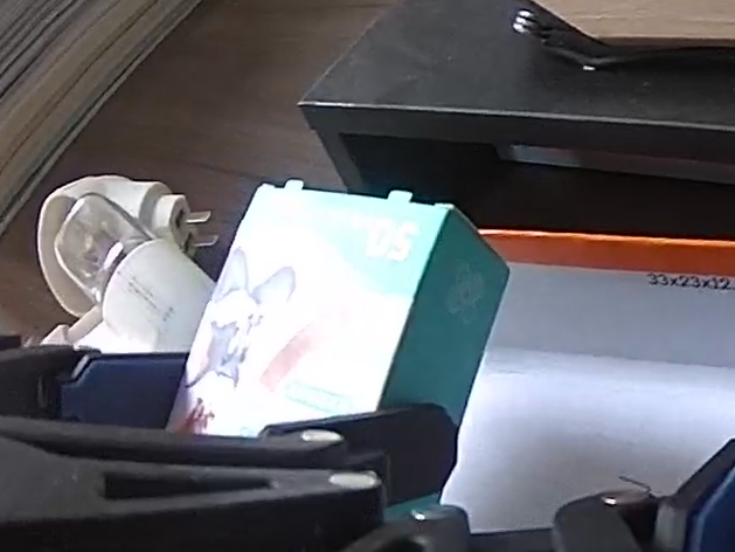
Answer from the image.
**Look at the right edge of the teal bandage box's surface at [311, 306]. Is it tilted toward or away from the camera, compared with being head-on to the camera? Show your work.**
Normal (right, down, forward): x=-0.58, y=-0.43, z=-0.69
Result: toward the camera

